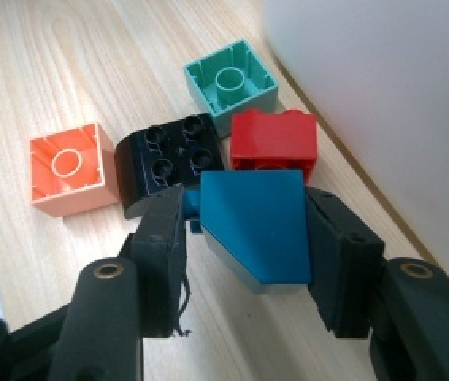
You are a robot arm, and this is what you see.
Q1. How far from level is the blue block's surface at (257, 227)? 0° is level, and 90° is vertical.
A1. 1°

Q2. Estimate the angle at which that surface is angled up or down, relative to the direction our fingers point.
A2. Up by 40°

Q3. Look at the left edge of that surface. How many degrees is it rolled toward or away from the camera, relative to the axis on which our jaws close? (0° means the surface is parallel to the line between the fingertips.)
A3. Away by 5°

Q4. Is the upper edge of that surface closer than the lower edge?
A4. Nope

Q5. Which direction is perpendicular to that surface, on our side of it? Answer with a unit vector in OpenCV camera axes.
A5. (-0.04, -0.37, -0.93)

